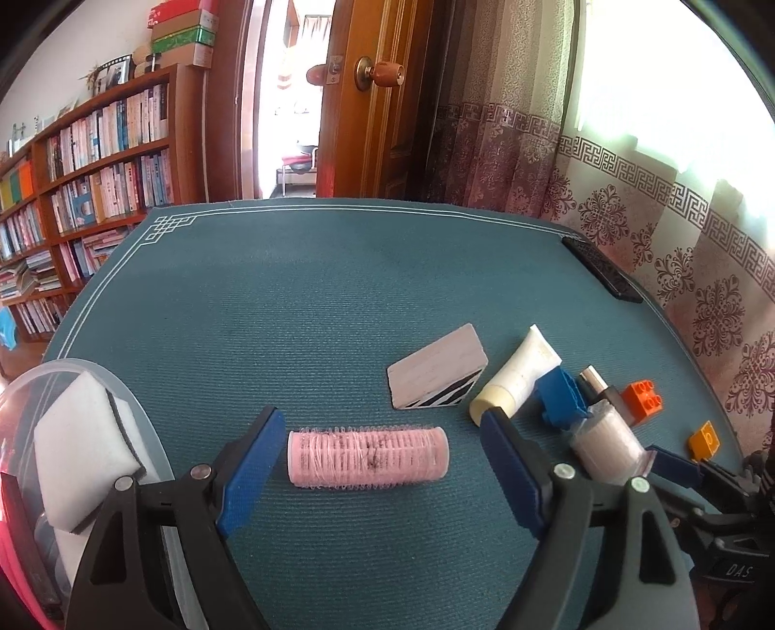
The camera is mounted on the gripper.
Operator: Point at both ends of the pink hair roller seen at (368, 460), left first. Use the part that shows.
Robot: (287, 462) and (449, 452)
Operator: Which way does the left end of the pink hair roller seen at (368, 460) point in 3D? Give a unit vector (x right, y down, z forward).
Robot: [-0.99, 0.01, -0.16]
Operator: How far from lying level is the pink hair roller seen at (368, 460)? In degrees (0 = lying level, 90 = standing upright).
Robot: 2°
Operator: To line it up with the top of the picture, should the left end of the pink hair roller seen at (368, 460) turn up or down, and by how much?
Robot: turn it up by 3°
